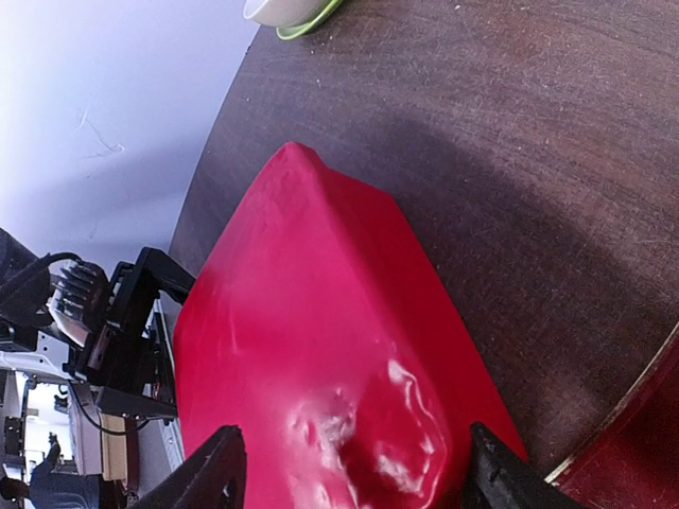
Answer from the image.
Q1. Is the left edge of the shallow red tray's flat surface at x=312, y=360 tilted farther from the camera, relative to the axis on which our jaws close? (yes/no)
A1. Yes

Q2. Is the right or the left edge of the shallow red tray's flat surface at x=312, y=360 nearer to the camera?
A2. Right

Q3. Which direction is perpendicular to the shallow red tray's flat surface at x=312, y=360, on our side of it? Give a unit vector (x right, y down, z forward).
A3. [-0.72, -0.26, -0.65]

